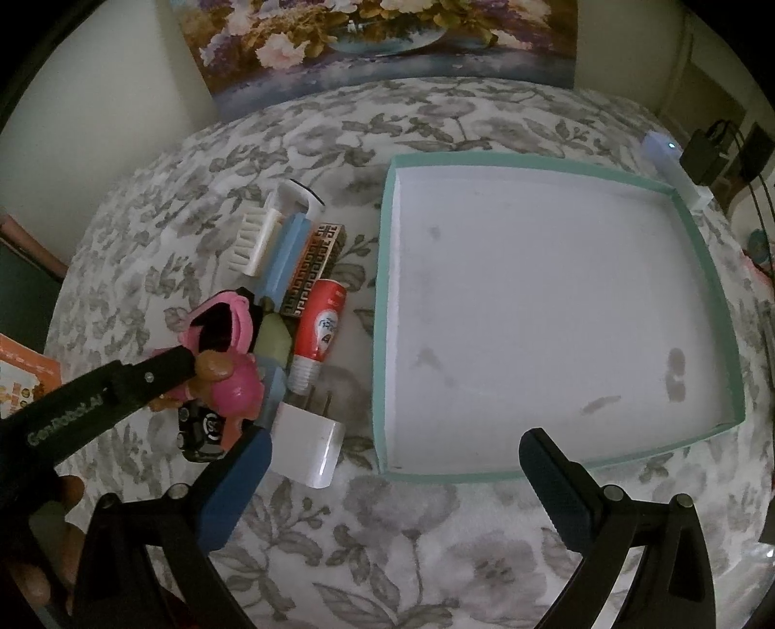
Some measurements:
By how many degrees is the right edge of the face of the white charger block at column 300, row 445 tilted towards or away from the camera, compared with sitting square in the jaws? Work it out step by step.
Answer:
Normal (right, down, forward): (-0.24, -0.26, -0.93)
Line between the fingertips: (1.00, 0.00, -0.02)
Result: towards the camera by 13°
